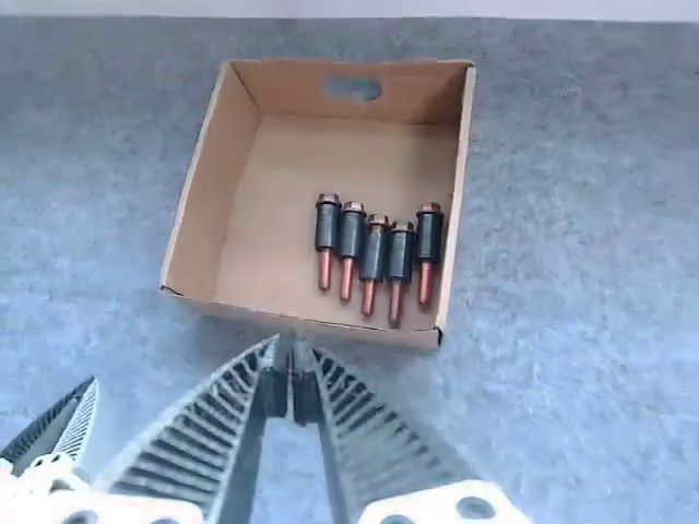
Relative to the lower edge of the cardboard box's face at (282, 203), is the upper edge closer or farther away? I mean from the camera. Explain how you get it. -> Normal (right, down, forward): (-0.23, -0.32, -0.92)
Result: farther away
